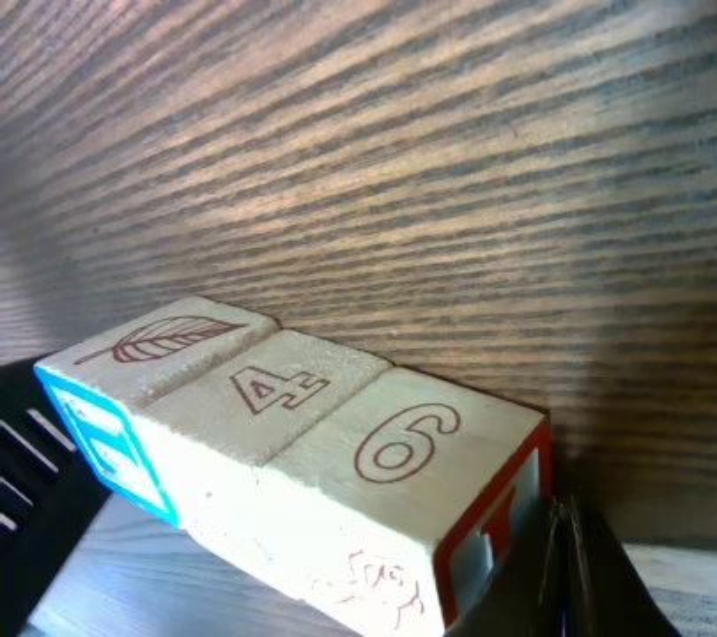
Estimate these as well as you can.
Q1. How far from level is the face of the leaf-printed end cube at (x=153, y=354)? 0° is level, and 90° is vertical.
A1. 88°

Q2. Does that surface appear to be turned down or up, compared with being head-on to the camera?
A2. Up

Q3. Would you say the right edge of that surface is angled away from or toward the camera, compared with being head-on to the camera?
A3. Toward

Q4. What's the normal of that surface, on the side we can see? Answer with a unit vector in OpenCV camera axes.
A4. (-0.20, -0.86, -0.47)

